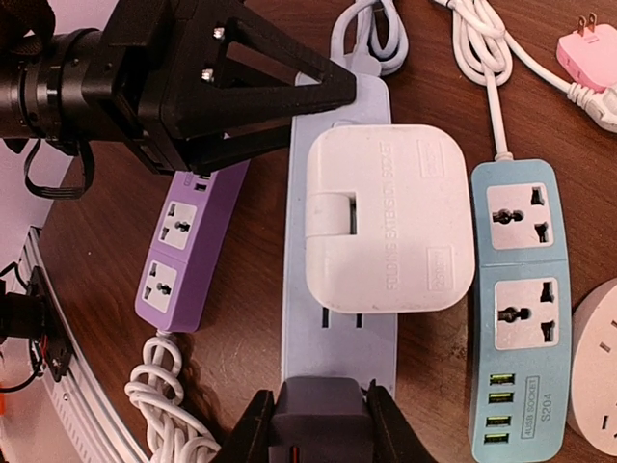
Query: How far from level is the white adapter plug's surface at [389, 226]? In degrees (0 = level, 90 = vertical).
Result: 14°
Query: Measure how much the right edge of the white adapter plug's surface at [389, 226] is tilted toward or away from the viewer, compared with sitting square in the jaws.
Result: Toward by 9°
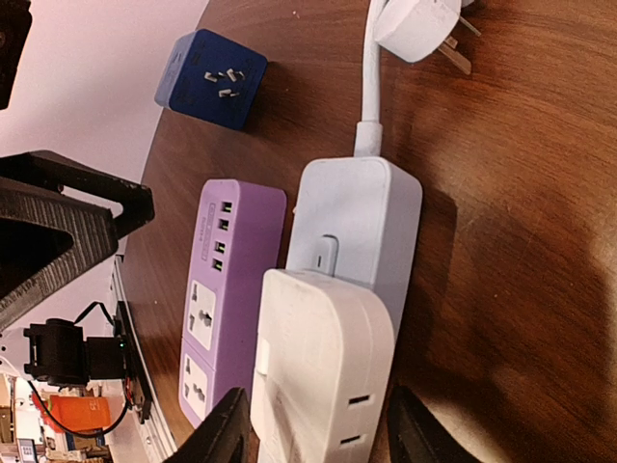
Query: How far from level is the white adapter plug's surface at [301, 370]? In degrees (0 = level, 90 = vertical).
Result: 12°
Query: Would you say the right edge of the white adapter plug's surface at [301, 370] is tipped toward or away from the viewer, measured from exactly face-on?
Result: Toward
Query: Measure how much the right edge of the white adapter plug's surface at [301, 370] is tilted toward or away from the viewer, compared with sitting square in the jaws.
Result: Toward by 57°
